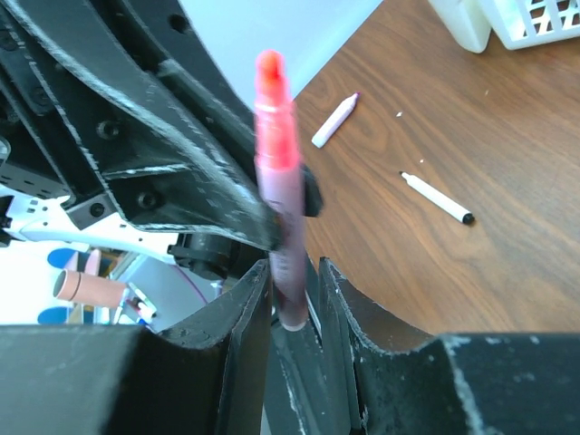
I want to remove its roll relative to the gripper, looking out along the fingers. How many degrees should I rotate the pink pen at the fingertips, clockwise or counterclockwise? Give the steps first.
Ends: upper column 268, row 50; lower column 297, row 330
Axis, lower to upper (right, down, forward): x=-0.07, y=-0.75, z=-0.66
Fingers: x=0.01, y=-0.76, z=0.65
Result: turn it 3° clockwise
